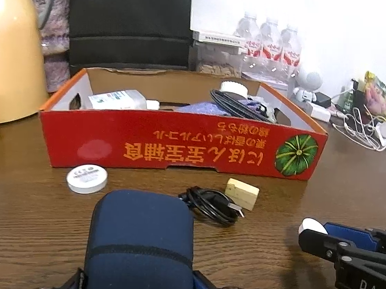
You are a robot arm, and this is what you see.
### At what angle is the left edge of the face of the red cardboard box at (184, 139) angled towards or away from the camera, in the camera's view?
towards the camera by 8 degrees

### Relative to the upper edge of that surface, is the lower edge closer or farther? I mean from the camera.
farther

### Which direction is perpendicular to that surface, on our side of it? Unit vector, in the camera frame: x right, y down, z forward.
(0.14, 0.50, -0.85)

